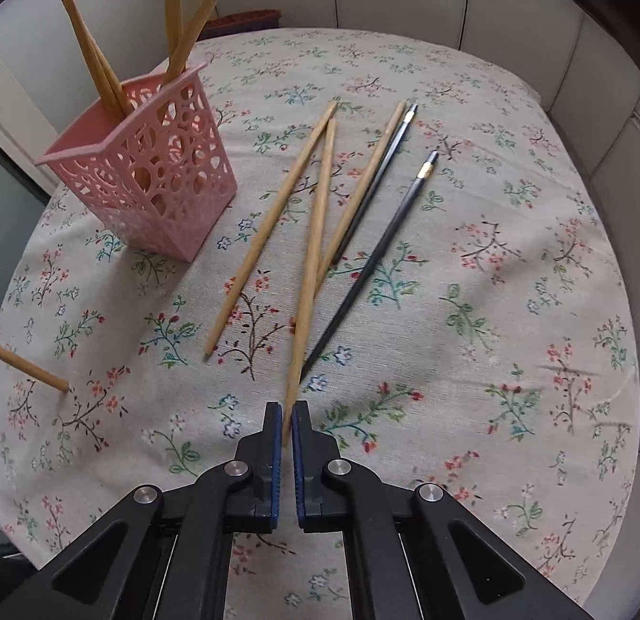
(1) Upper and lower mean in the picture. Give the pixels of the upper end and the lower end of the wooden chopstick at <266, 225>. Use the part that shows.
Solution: <336, 101> and <206, 357>
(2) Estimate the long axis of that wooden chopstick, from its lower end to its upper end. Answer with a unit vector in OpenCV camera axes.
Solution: (0.33, -0.89, 0.32)
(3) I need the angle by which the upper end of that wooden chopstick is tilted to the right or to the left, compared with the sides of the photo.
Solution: 27 degrees to the right
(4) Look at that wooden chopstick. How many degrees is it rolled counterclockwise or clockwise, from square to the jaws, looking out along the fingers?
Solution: 23 degrees clockwise
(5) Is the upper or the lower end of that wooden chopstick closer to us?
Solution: the lower end
